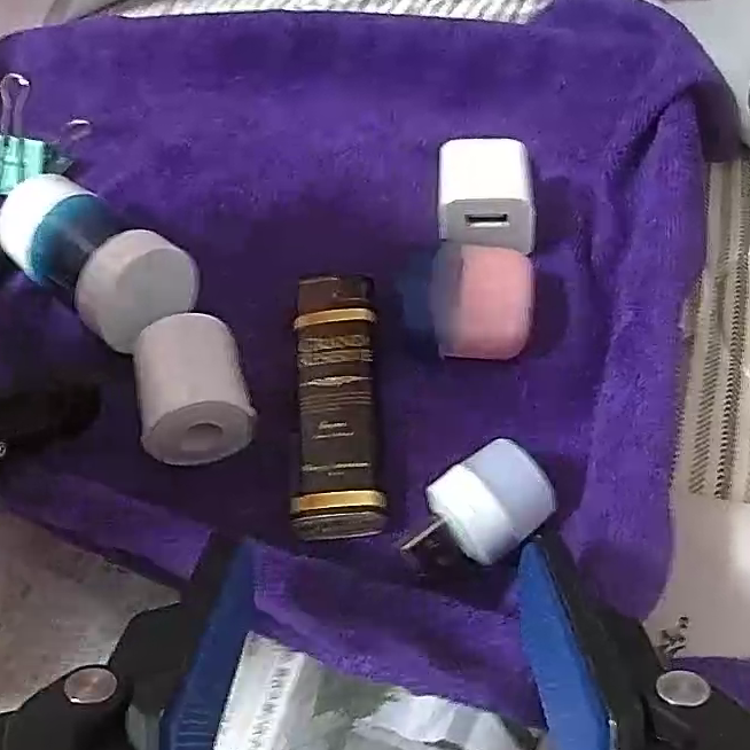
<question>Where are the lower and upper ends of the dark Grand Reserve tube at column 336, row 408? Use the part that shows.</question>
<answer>column 337, row 540 and column 337, row 275</answer>
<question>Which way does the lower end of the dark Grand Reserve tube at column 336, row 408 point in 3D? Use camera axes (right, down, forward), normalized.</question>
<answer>[0.03, 0.84, -0.54]</answer>
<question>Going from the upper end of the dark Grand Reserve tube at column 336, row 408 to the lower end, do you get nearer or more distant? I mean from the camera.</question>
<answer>nearer</answer>
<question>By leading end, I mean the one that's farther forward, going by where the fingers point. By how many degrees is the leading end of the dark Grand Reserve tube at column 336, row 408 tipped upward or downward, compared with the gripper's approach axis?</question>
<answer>upward by 42 degrees</answer>
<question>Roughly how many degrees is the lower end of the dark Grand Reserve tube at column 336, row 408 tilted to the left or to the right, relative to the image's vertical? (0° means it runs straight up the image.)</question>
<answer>0 degrees</answer>
